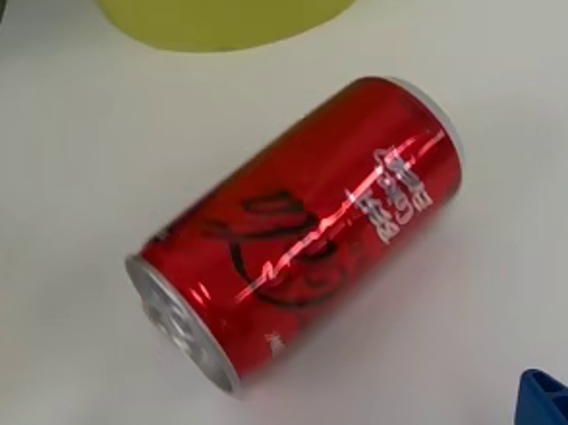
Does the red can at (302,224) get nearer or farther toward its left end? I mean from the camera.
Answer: nearer
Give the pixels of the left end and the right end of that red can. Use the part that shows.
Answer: (169,341) and (436,105)
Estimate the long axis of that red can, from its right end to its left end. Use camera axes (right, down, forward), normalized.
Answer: [-0.71, 0.62, -0.34]
